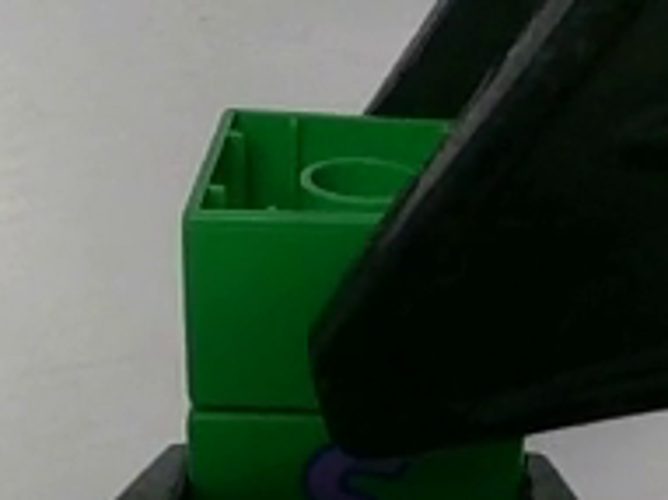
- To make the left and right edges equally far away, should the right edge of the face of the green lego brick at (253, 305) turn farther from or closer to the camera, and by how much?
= Turn it farther from the camera by 5°.
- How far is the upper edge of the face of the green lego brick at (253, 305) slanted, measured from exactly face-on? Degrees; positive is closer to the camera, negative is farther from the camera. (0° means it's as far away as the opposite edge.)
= 29
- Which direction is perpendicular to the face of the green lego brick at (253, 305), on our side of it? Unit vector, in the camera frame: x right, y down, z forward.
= (-0.02, 0.45, -0.89)
